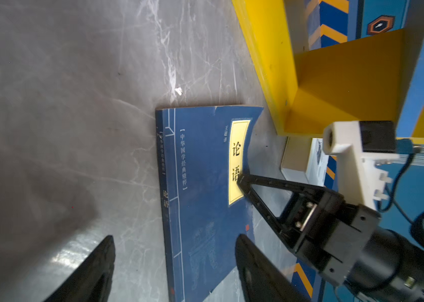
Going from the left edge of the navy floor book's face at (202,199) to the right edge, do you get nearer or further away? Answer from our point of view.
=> further away
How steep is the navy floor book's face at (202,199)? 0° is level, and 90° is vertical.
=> 2°
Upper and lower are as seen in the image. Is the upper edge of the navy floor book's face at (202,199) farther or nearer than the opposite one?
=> nearer
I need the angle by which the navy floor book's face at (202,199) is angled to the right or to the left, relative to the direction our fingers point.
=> to the right by 41°
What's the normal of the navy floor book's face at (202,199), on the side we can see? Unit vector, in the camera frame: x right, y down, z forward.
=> x=0.79, y=0.14, z=-0.60
